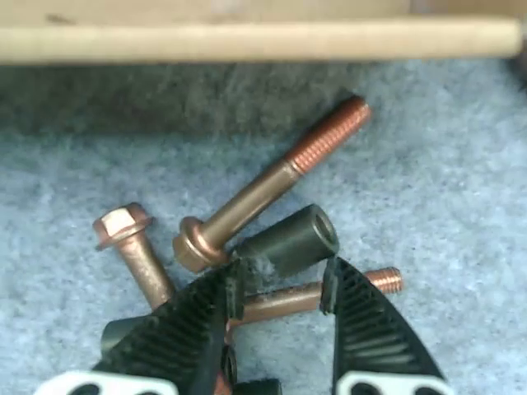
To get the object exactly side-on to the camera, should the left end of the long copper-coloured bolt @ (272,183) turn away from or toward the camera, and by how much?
turn it 12° toward the camera
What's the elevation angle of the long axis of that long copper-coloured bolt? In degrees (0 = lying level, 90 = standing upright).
3°
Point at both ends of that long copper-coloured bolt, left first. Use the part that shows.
(180,262) and (366,103)
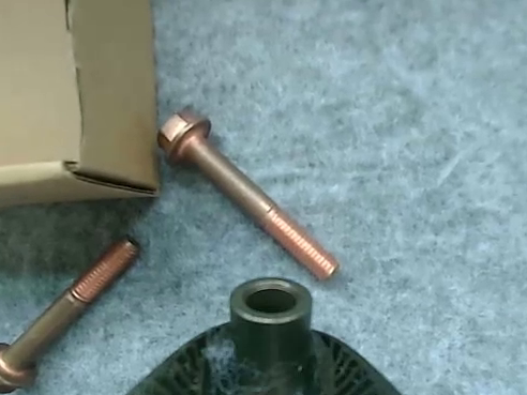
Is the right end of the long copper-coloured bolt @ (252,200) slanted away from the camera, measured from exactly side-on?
no
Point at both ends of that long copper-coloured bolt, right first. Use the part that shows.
(332,274) and (167,121)
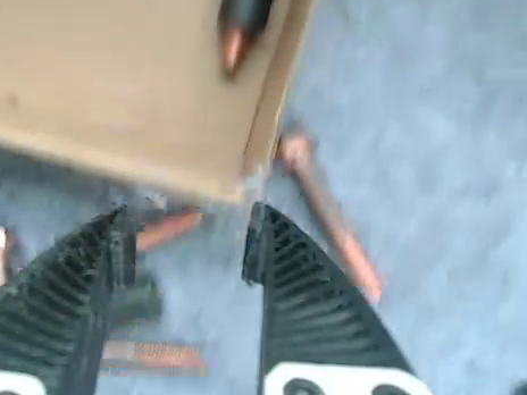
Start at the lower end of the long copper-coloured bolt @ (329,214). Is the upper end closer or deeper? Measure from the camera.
closer
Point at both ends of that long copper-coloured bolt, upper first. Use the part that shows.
(284,136) and (379,301)
